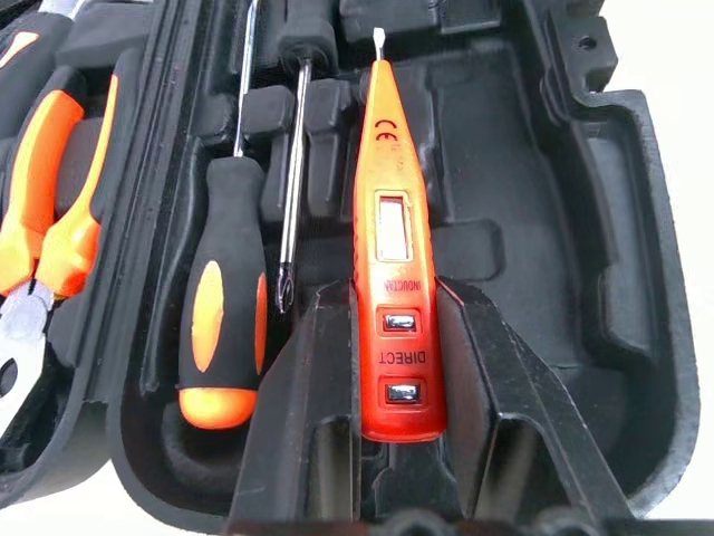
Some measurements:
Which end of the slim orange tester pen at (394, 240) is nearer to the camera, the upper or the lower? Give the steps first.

Ends: upper (377, 28); lower (409, 442)
Axis, lower to upper (right, down, forward): [-0.03, -0.90, 0.44]
Result: The lower end.

